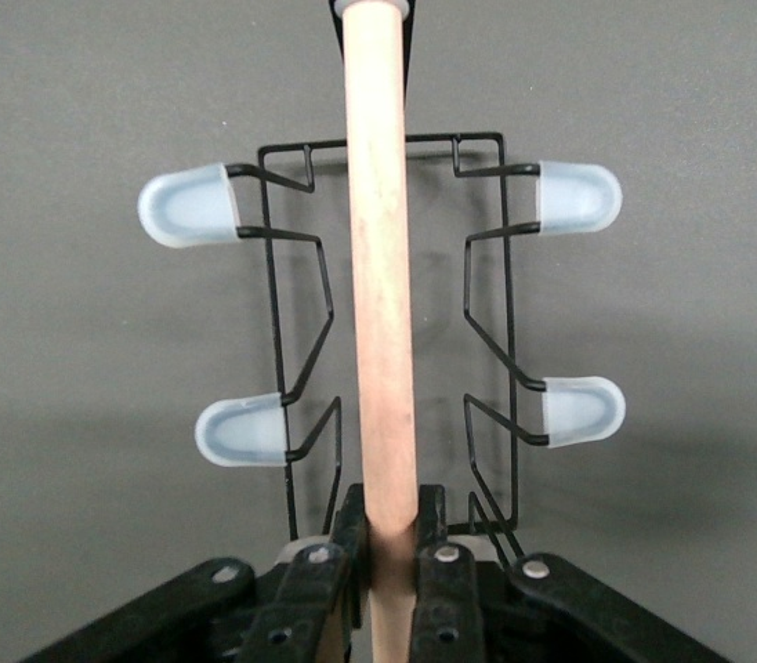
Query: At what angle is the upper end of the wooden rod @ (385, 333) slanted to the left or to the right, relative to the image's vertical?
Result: 2° left.
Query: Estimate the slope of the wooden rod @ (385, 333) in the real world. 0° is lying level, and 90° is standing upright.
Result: 3°.
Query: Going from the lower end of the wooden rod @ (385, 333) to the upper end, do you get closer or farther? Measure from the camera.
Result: Closer.
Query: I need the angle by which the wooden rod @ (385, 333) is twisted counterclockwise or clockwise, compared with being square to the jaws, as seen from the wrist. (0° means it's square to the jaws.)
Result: 1° CCW.
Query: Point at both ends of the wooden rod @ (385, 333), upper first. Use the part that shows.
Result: (371, 0) and (400, 662)
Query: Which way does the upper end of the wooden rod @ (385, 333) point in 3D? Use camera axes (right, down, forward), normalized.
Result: (-0.04, -0.99, -0.14)
